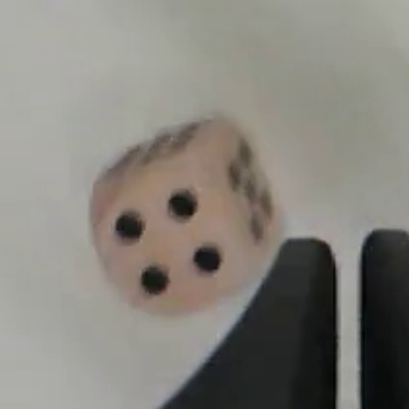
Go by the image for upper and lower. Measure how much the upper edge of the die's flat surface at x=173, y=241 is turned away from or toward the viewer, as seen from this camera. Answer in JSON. {"direction": "toward", "degrees": 24}
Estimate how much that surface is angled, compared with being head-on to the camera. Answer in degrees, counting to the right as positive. -13
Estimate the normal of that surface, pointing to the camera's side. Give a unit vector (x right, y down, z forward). (-0.18, 0.36, -0.91)
